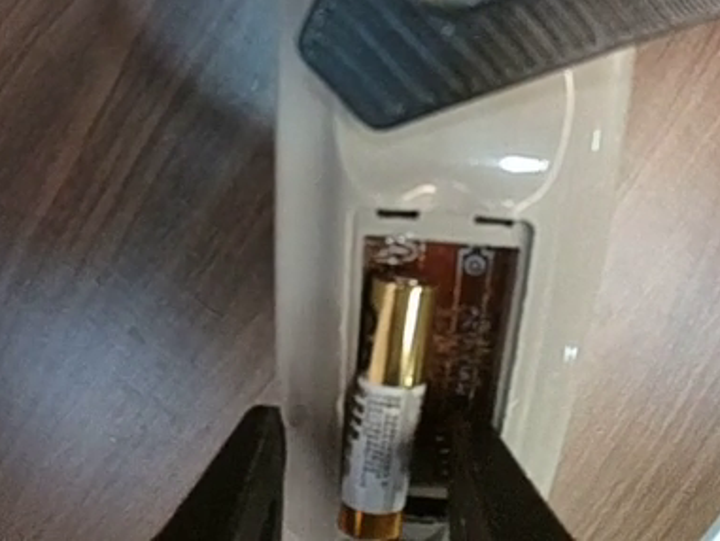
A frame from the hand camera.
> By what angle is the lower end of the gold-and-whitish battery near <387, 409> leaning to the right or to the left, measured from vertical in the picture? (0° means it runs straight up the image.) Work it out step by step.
Ends: lower <363, 540>; upper <408, 278>
Result: 10° left
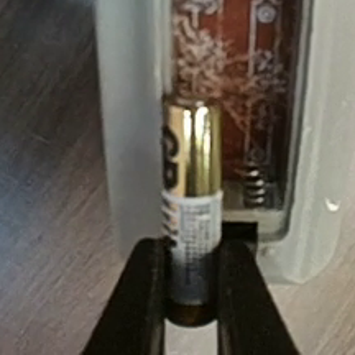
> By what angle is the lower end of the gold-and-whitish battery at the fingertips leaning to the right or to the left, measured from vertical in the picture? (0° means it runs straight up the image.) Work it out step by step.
Ends: lower <192, 324>; upper <191, 98>
Result: 0°
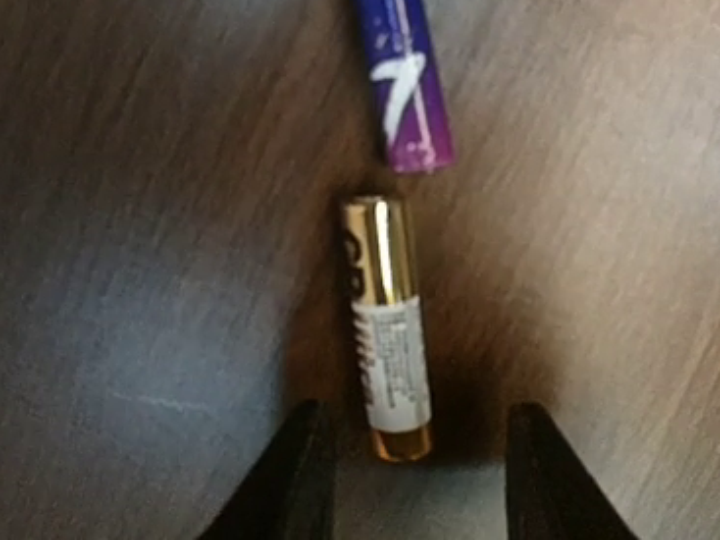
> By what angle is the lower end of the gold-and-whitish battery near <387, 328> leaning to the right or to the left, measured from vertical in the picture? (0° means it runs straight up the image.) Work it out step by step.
Ends: lower <407, 461>; upper <369, 195>
Result: 8° right
